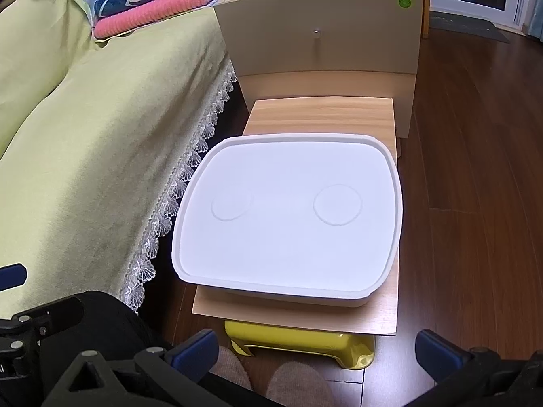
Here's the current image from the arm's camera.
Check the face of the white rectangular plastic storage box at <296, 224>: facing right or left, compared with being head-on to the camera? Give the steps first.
Normal (right, down, forward): [-0.27, -0.54, -0.80]
Result: left

